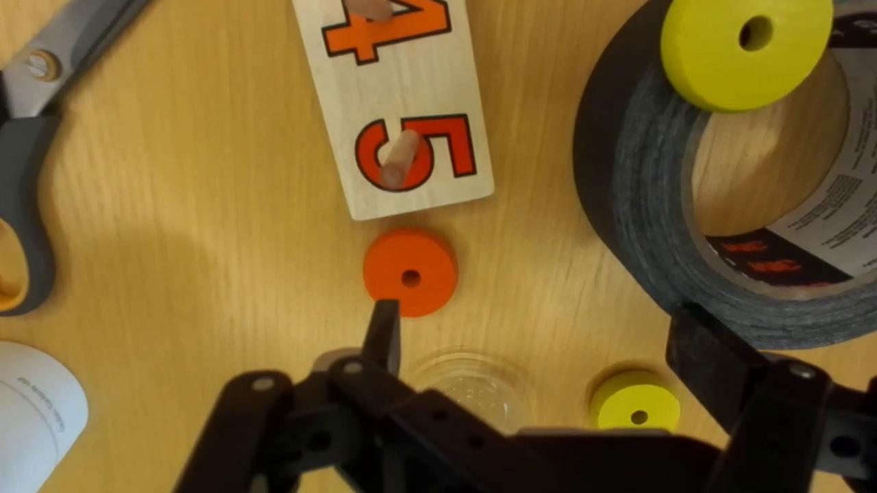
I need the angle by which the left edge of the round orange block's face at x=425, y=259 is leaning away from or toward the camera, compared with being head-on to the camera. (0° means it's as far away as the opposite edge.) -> 3° away.
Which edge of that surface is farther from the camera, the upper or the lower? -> Lower.
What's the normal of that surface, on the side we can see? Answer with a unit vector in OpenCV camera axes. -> x=-0.03, y=0.36, z=-0.93
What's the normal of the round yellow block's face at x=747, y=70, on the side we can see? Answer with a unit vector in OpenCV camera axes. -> x=0.00, y=0.34, z=-0.94
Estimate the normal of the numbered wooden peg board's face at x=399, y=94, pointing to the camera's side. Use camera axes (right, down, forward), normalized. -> x=-0.02, y=0.34, z=-0.94
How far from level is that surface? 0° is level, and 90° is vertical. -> 1°.
